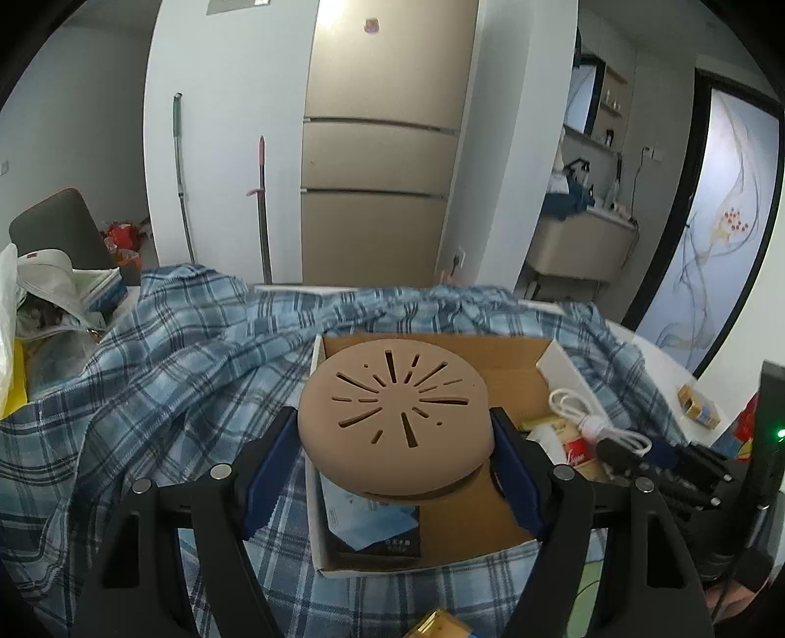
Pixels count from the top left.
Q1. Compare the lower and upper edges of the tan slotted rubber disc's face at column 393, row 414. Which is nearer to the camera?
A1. Lower

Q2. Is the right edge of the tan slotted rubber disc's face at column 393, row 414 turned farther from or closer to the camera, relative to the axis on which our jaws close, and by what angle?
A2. 0°

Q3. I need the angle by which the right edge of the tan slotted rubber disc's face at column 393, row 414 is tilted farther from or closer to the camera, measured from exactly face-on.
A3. Farther by 1°

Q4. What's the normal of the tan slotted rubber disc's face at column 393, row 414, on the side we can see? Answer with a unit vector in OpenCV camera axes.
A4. [0.01, -0.83, -0.56]

